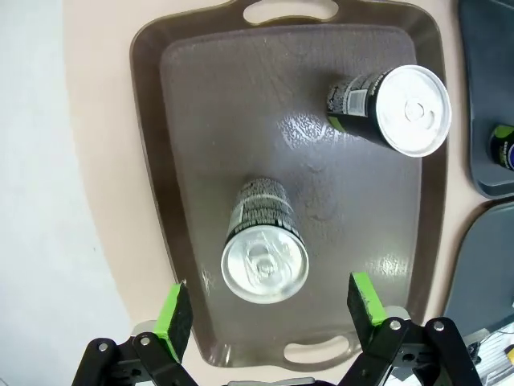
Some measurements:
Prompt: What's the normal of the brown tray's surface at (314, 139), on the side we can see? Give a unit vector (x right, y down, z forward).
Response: [0.02, 0.31, -0.95]

